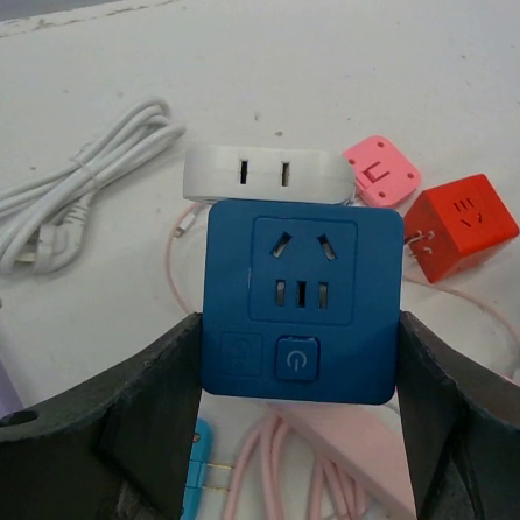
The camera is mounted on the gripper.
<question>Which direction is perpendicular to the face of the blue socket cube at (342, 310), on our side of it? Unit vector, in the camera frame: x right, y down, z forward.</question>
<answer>(-0.18, -0.04, -0.98)</answer>
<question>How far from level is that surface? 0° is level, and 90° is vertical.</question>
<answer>26 degrees.</answer>
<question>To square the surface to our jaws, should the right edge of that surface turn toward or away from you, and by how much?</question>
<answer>Turn it away from me by 3 degrees.</answer>
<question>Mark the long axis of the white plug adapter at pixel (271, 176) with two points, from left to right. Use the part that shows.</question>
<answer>(183, 171) and (354, 181)</answer>
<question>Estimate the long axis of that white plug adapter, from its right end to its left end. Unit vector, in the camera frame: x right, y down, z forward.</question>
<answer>(-0.99, -0.07, 0.16)</answer>
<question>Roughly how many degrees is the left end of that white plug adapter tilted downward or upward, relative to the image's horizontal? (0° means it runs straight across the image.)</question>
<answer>Upward by 3 degrees.</answer>
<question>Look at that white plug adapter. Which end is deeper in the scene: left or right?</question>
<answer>The left end.</answer>
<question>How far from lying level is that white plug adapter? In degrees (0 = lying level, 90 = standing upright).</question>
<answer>10 degrees.</answer>
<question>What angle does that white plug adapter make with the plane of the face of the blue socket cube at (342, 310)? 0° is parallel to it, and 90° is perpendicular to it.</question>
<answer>2 degrees.</answer>
